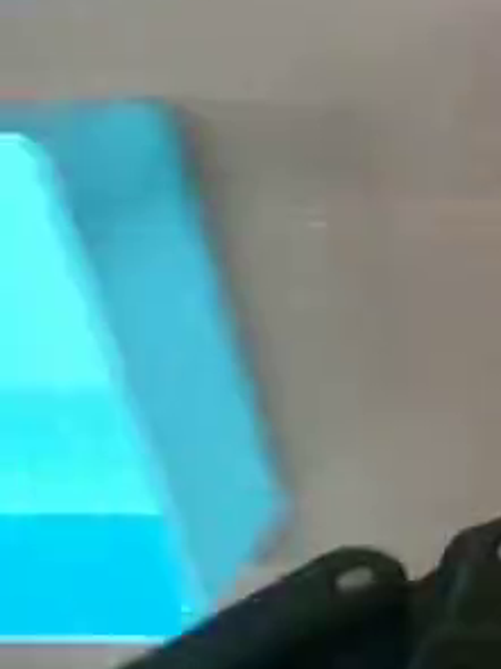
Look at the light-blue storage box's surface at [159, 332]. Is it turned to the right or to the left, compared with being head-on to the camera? to the right
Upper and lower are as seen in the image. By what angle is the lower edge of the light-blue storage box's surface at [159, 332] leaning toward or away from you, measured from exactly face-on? 0 degrees
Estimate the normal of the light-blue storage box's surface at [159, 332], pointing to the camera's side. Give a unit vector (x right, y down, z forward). (0.85, -0.01, -0.53)
